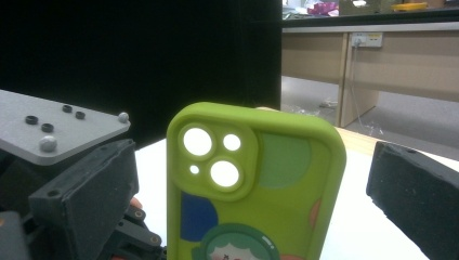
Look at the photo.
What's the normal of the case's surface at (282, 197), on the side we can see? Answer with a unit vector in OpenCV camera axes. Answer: [-0.20, 0.30, -0.93]
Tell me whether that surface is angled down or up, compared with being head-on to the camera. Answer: Down.
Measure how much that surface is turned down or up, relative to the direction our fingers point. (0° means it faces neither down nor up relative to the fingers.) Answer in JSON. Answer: {"direction": "none", "degrees": 0}
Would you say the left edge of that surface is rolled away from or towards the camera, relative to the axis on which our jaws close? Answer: Away.
